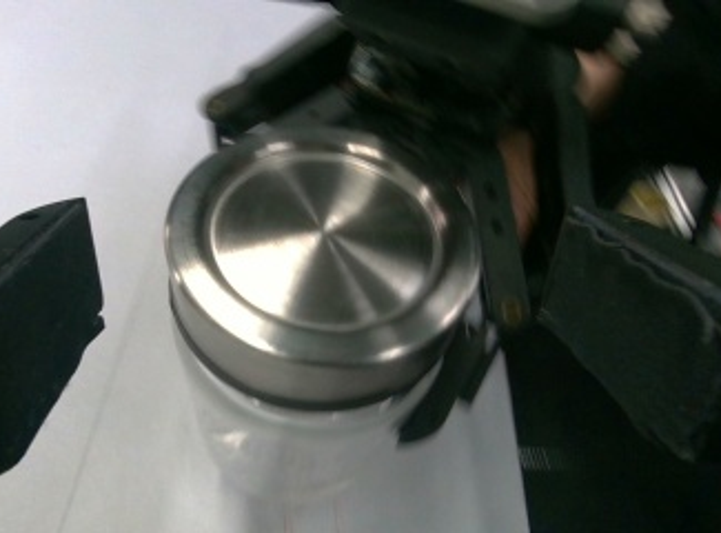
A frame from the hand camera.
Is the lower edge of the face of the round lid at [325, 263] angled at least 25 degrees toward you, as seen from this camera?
yes
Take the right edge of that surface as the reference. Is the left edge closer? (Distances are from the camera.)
yes
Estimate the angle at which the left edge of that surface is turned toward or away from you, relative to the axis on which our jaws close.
5 degrees toward
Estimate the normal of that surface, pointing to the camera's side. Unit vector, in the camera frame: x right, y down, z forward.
x=0.20, y=-0.55, z=-0.81
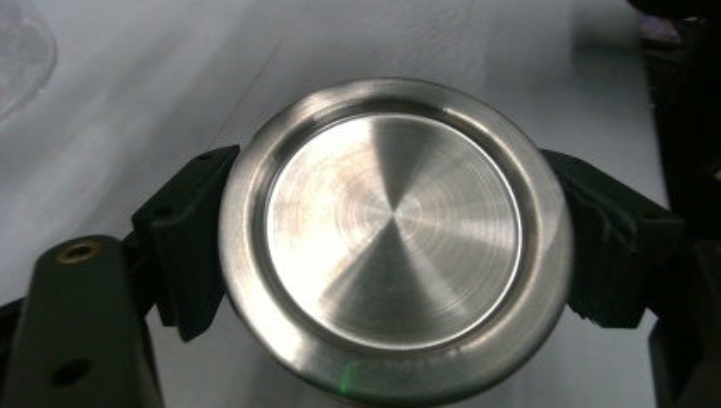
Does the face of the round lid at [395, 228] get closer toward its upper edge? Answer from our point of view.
no
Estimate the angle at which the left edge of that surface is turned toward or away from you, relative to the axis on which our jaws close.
0 degrees
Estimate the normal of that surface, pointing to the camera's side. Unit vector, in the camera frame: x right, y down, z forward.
x=0.00, y=-0.36, z=-0.93
